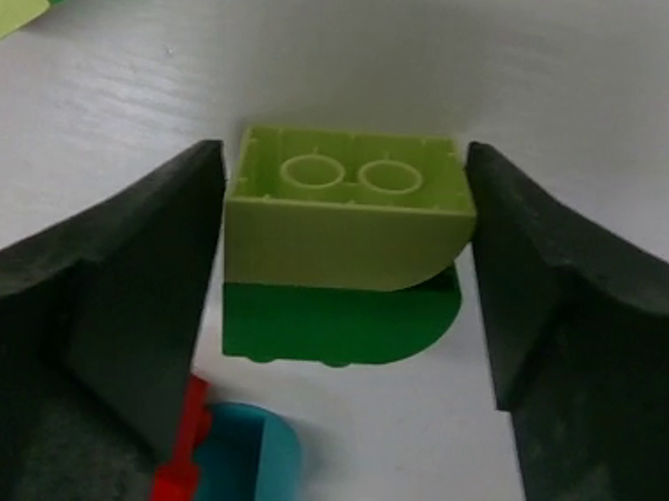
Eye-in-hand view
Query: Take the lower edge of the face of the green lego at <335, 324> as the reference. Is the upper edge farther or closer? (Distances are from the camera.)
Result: closer
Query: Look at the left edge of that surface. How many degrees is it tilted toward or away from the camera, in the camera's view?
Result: away from the camera by 3 deg
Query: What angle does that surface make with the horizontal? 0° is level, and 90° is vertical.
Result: 3 deg
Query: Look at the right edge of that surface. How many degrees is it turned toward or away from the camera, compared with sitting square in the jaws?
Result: 0 deg
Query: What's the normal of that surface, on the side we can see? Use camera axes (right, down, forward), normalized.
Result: [-0.05, 0.55, -0.83]
